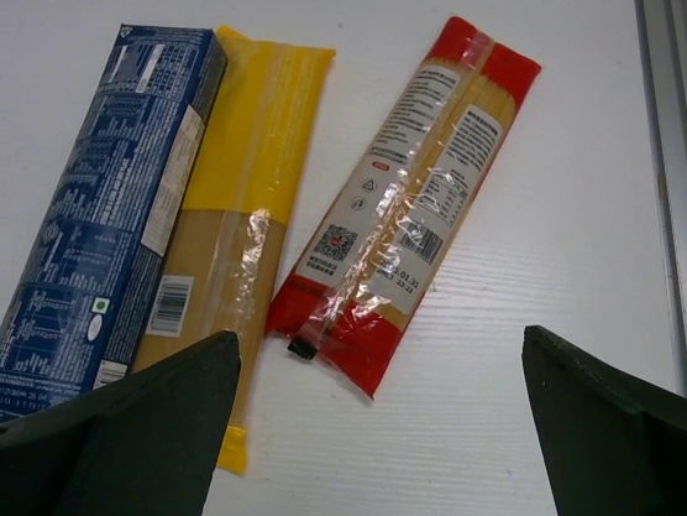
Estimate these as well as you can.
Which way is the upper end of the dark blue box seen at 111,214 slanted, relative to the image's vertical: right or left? right
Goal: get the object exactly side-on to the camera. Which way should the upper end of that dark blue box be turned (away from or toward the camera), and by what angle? turn it 20 degrees toward the camera
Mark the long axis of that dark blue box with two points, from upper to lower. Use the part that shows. 179,13 and 41,424
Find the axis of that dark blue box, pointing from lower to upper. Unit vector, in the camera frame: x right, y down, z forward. x=0.16, y=-0.93, z=0.33
